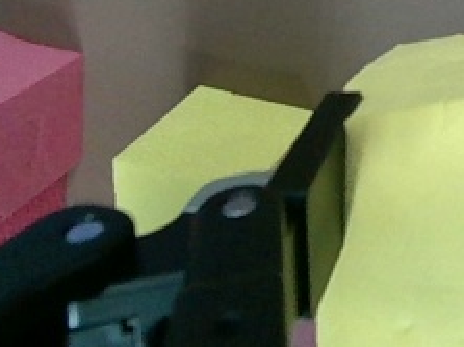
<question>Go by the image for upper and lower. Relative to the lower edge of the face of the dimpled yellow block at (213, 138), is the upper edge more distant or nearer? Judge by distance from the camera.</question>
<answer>more distant</answer>
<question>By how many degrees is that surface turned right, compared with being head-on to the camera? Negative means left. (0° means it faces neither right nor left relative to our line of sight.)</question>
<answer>-3</answer>
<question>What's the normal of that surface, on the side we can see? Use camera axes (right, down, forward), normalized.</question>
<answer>x=-0.03, y=-0.80, z=-0.60</answer>
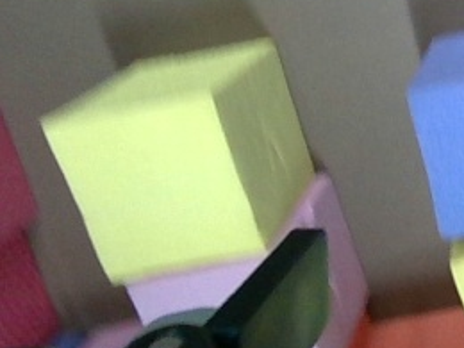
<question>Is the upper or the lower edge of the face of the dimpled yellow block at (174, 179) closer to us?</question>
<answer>upper</answer>
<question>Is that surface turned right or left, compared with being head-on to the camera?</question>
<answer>left</answer>
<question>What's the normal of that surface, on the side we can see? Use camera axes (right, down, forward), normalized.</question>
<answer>x=-0.37, y=0.42, z=-0.83</answer>
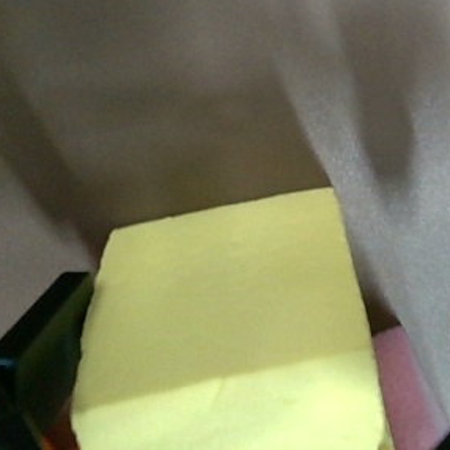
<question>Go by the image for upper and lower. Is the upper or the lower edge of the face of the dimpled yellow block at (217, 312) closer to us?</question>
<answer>lower</answer>
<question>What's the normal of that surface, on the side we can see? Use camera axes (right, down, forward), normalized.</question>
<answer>x=-0.22, y=-0.77, z=-0.59</answer>
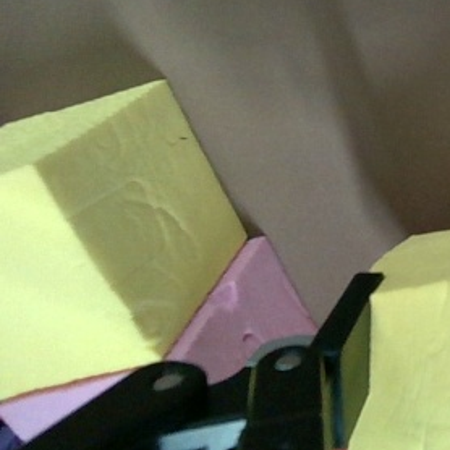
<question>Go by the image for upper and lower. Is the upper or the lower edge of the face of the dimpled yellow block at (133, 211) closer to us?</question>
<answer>lower</answer>
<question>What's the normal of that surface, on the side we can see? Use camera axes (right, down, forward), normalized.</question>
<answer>x=0.80, y=-0.20, z=-0.56</answer>
